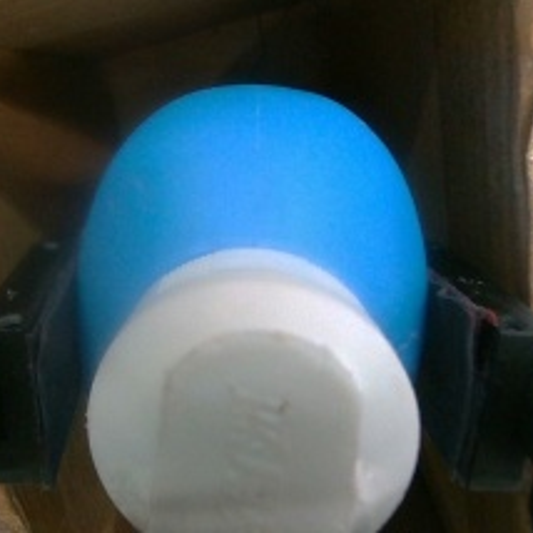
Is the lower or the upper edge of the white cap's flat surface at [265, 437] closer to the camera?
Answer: Upper.
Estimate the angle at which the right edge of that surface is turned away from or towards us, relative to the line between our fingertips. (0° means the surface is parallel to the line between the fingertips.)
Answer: Towards by 5 degrees.
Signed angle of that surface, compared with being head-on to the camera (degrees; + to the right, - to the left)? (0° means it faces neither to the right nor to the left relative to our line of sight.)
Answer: 3
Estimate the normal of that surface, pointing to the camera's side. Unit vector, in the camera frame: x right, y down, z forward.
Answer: (0.07, 0.23, -0.97)
